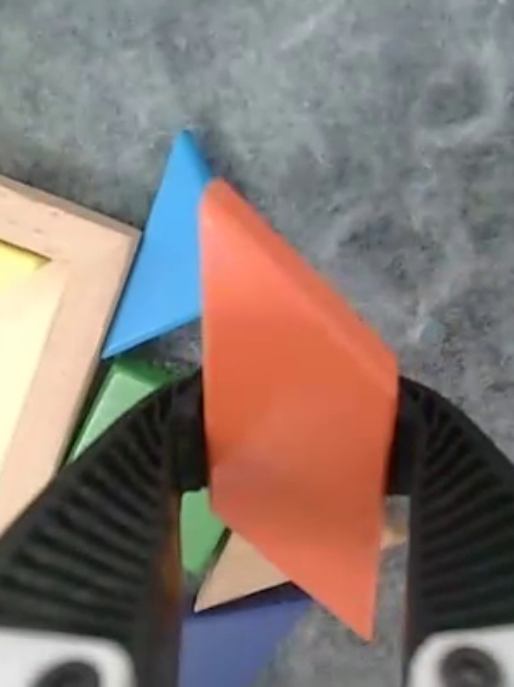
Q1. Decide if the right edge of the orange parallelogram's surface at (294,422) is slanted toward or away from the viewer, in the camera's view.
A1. toward

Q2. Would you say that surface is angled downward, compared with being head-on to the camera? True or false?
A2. true

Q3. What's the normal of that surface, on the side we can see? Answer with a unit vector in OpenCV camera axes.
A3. [-0.20, 0.56, -0.81]

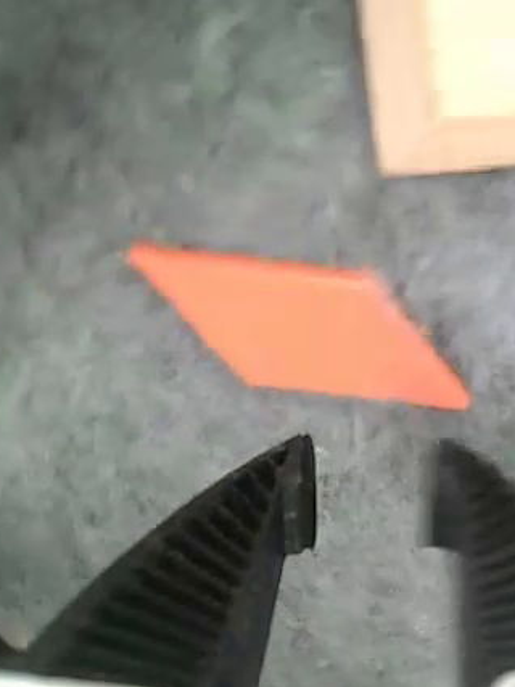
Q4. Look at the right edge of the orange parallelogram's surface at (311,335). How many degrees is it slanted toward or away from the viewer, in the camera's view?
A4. 5° toward

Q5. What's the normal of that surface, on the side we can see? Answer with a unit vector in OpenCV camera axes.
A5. [-0.14, 0.44, -0.89]

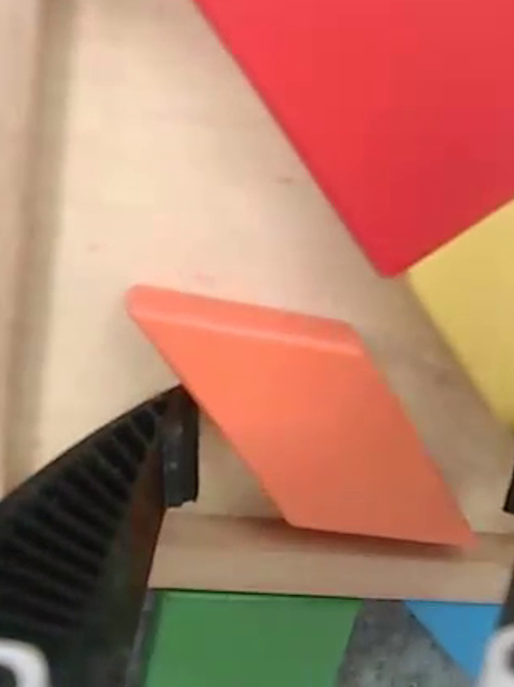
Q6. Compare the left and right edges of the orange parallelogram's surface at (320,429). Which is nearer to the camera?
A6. left

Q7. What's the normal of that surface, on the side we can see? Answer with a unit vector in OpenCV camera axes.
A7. [0.13, 0.46, -0.88]

